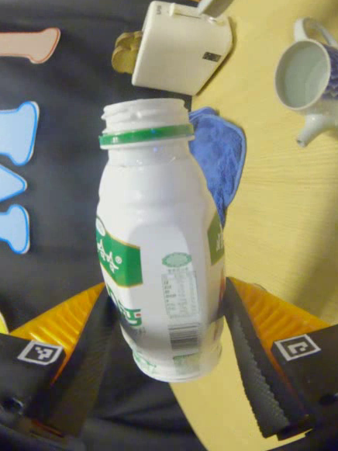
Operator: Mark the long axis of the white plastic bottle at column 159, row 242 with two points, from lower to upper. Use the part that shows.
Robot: column 173, row 382 and column 147, row 99
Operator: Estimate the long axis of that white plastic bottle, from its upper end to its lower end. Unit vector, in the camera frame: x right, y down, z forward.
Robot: x=0.07, y=0.96, z=0.27
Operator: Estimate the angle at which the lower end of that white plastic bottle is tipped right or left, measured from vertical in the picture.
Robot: Right by 5 degrees.
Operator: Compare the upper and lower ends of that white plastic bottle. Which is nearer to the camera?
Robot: Upper.
